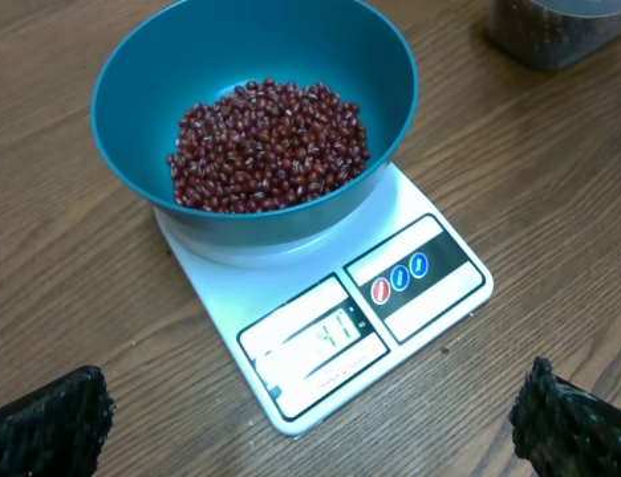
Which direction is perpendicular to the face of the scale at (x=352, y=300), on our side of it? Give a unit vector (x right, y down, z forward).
[0.00, -0.40, -0.92]
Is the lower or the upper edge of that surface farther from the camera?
Upper.
